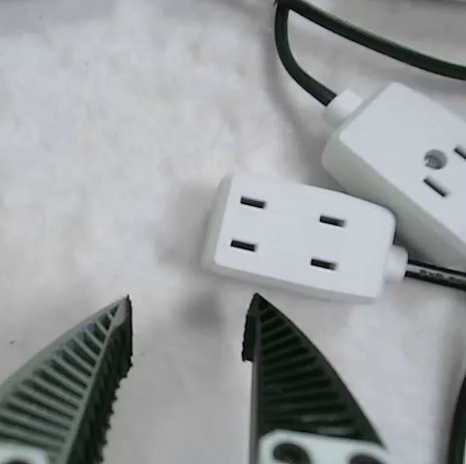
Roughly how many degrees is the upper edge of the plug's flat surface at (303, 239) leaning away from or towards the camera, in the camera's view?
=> Away from the camera by 5°.
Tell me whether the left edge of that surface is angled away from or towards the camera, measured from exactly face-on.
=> Towards the camera.
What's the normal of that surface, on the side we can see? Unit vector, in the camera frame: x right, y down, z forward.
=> x=0.14, y=-0.10, z=-0.99
